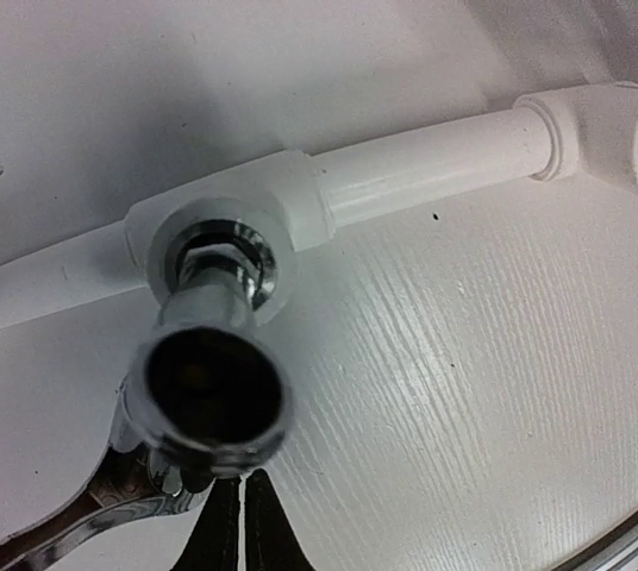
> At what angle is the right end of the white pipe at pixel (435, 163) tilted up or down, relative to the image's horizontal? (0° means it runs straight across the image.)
16 degrees up
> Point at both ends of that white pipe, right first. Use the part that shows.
(549, 131) and (323, 197)
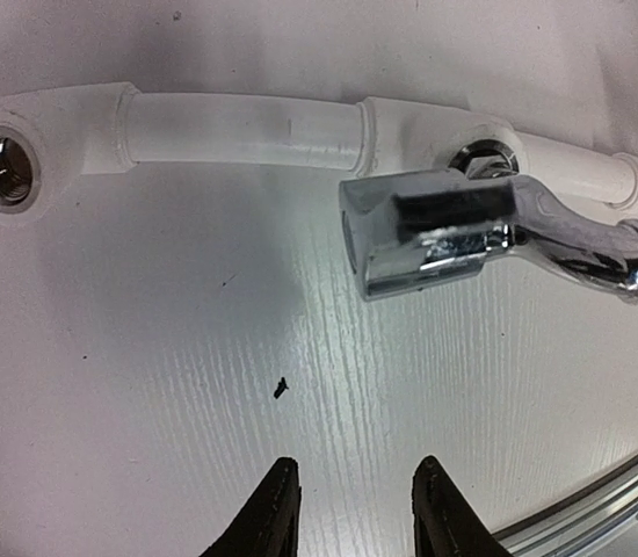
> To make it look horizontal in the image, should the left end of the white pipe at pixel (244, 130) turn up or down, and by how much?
turn it 3 degrees down
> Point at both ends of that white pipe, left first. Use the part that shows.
(125, 128) and (362, 140)
